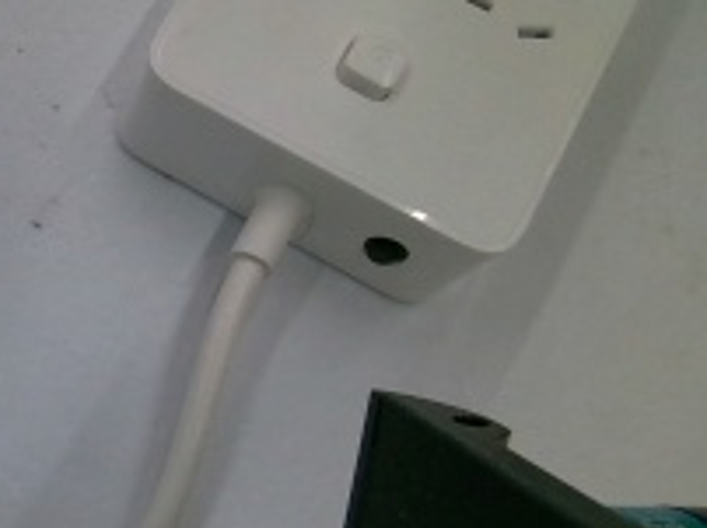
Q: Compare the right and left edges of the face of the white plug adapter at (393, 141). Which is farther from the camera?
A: The right edge.
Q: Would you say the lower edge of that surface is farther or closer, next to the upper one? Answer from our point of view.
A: Closer.
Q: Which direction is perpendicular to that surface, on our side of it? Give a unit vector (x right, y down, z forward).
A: (0.45, -0.36, -0.82)
